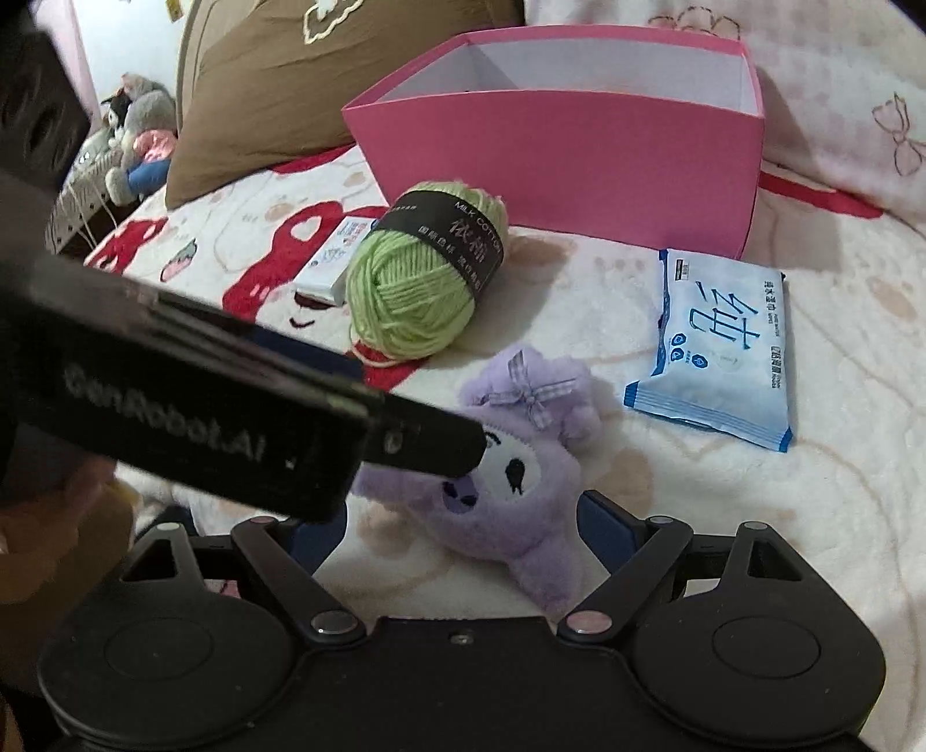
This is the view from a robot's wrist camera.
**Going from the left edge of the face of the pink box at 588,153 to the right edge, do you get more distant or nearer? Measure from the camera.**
nearer

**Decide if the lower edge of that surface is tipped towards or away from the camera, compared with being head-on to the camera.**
away

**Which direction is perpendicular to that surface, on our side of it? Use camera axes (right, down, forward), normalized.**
x=-0.45, y=0.81, z=-0.38

